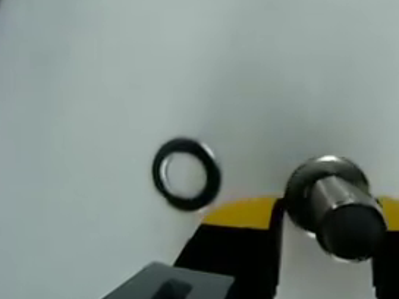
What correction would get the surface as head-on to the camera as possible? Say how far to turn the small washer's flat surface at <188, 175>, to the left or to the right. turn it to the right by 20 degrees
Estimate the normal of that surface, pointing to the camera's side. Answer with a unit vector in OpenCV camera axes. x=-0.31, y=0.04, z=-0.95
